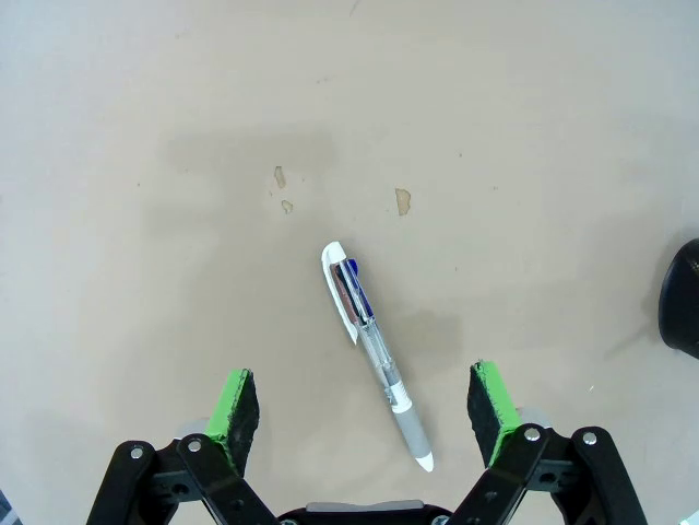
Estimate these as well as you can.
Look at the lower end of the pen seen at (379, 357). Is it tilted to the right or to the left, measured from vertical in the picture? right
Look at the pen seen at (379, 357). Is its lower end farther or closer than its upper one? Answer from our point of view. farther
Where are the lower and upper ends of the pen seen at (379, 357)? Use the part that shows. (432, 470) and (327, 244)
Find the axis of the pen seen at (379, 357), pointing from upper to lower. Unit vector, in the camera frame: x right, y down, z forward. (0.41, 0.90, 0.16)
